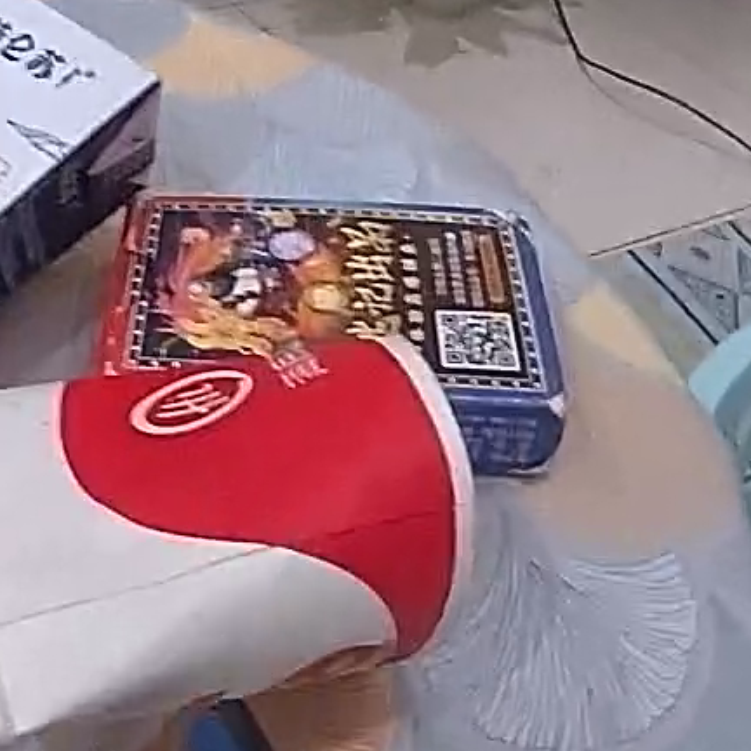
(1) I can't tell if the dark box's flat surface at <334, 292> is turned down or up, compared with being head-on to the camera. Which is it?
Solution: Up
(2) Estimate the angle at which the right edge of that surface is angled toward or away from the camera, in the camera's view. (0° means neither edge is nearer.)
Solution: Away by 6 degrees
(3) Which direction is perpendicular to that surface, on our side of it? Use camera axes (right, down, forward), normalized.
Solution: (0.11, -0.68, -0.73)
